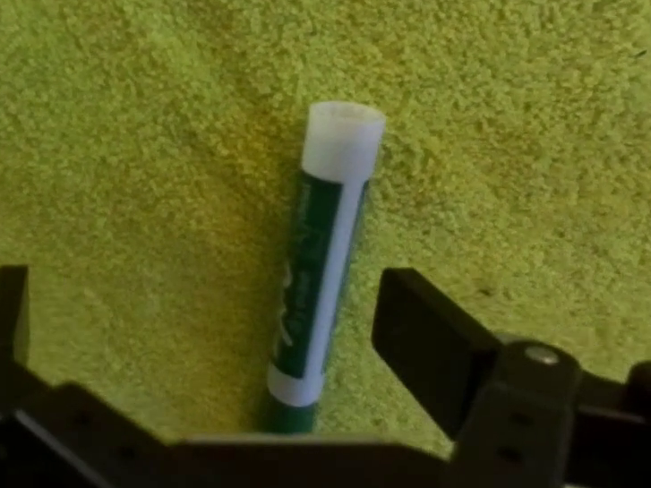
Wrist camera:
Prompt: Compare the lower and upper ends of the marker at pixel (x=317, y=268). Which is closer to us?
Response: upper

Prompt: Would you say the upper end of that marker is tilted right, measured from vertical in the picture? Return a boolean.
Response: true

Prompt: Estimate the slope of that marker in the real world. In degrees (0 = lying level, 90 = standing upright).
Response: 1°

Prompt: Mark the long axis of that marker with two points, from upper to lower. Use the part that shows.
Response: (x=351, y=103) and (x=283, y=435)

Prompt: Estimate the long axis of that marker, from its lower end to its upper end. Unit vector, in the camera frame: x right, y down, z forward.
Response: (0.18, -0.88, -0.45)

